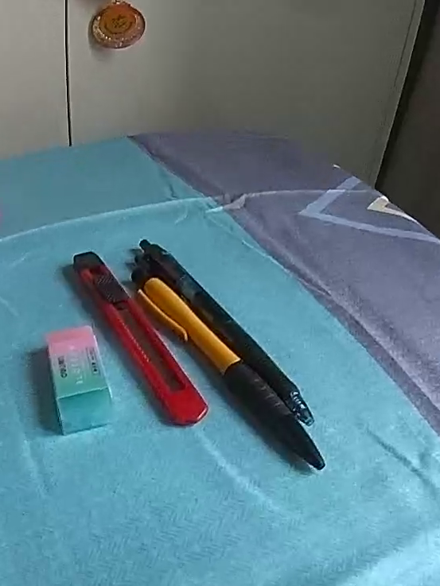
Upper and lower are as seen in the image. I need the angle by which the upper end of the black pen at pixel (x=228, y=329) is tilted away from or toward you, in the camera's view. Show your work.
Ends: upper (x=139, y=242); lower (x=313, y=421)
Axis, lower to upper (right, down, forward): (-0.53, -0.52, 0.67)
Result: 41° away from me
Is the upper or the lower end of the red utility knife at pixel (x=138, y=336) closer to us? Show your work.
Ends: upper (x=80, y=252); lower (x=196, y=422)
Axis, lower to upper (right, down, forward): (-0.49, -0.57, 0.66)
Result: The lower end
